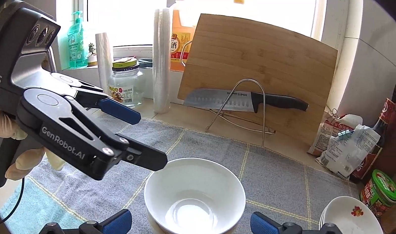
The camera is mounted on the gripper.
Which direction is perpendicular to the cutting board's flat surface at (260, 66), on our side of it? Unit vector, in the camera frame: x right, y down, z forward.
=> [-0.37, 0.03, -0.93]
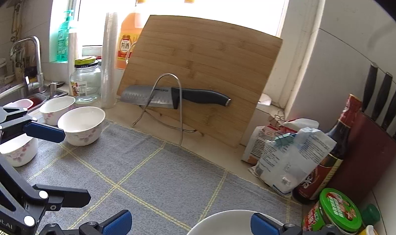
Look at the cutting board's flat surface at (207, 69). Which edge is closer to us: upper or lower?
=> the lower edge
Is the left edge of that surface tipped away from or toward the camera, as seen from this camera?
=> away from the camera
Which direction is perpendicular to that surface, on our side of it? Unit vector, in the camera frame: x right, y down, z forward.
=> [-0.38, -0.08, -0.92]
